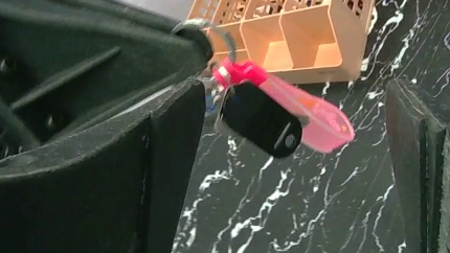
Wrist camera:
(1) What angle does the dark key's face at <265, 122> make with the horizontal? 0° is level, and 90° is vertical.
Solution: 79 deg
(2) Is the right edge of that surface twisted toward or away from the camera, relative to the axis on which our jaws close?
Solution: away from the camera
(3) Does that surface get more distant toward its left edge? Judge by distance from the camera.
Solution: no
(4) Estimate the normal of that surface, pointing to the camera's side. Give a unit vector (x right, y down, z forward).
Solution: (0.34, 0.27, -0.90)
